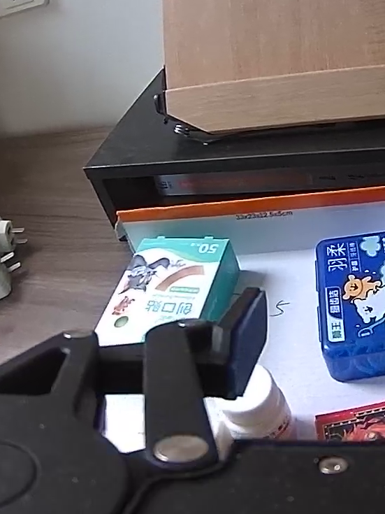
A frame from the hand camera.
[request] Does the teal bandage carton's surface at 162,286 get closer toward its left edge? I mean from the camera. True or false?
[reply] false
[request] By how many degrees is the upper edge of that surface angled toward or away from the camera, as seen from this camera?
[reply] 44 deg away
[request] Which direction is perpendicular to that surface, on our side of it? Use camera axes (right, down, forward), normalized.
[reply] [-0.31, -0.70, -0.65]
